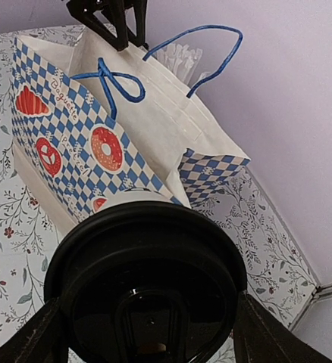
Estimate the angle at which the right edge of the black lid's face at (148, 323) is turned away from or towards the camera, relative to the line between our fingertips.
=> 7 degrees away from the camera
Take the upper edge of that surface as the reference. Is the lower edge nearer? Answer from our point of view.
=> no
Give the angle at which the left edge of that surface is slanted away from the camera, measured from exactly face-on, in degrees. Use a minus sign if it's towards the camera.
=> -9
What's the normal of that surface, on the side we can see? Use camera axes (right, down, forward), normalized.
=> (0.19, 0.17, -0.97)
